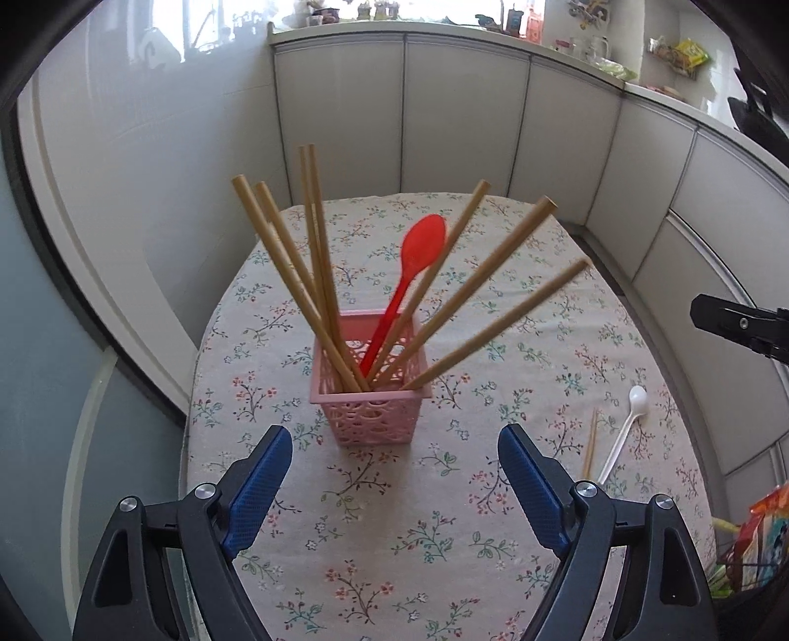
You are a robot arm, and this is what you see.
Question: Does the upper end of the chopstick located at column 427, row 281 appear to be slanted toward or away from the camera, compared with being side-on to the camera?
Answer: toward

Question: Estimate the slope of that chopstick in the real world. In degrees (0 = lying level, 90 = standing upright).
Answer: 51 deg

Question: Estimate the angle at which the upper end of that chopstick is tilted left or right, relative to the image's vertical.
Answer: 31 deg right

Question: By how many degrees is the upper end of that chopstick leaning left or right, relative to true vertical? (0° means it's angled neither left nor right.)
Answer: 28 deg right

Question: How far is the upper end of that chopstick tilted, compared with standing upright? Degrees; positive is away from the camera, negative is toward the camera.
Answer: 32

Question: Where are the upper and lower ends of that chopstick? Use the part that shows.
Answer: column 487, row 182 and column 366, row 381

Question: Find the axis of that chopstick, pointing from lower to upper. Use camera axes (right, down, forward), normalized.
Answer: [0.49, -0.82, -0.28]

